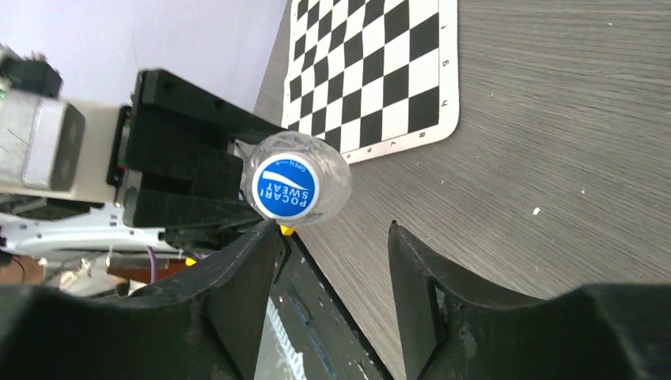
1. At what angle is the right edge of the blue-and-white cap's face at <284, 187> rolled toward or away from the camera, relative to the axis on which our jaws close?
Away from the camera by 3°
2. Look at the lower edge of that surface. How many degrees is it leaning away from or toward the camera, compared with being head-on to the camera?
Away from the camera by 4°
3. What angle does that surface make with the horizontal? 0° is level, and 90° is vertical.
58°
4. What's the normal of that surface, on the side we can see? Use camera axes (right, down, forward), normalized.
[0.04, 0.08, -1.00]
